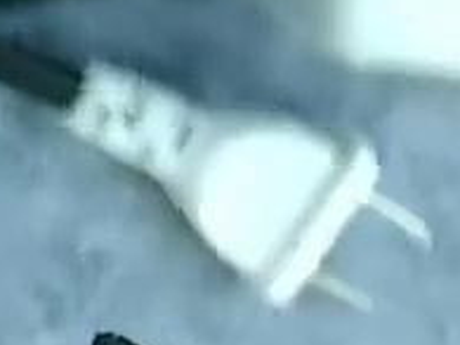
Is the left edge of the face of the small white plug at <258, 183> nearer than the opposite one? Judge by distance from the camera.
yes
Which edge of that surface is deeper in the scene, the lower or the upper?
lower
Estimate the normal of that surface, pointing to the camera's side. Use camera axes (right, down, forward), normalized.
(0.26, 0.30, -0.92)
